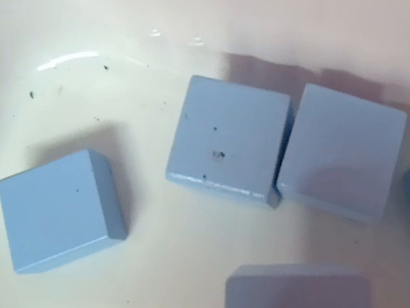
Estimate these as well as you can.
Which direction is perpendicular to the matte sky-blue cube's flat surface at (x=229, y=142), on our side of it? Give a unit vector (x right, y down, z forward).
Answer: (-0.22, -0.19, -0.96)
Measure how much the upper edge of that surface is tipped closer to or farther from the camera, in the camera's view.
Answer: Farther by 12 degrees.
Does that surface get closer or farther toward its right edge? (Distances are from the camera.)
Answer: Closer.
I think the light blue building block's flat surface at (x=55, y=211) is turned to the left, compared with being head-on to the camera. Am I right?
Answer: Yes.
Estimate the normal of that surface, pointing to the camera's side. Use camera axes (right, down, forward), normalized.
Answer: (-0.23, -0.19, -0.95)
